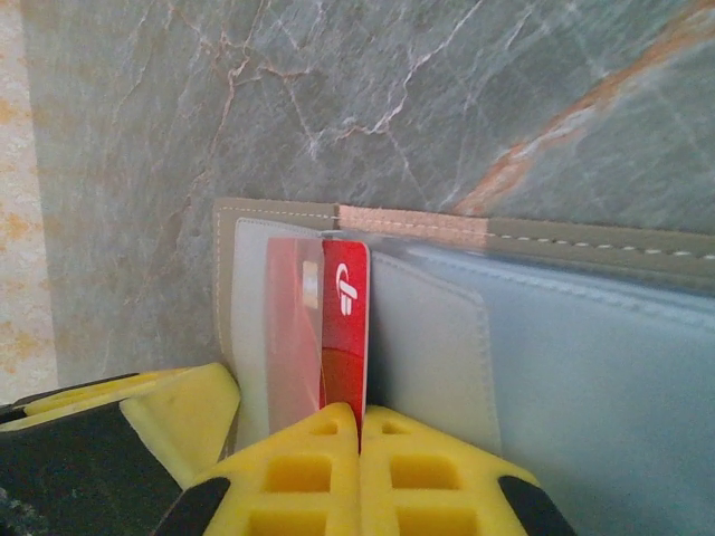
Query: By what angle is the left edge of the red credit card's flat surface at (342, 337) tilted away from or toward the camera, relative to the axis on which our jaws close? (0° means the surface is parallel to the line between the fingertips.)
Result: 58° away from the camera
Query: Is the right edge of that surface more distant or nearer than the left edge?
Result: nearer
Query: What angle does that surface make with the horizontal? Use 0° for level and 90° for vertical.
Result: 11°
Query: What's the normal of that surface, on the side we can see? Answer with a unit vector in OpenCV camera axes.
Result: [-0.85, 0.03, -0.52]
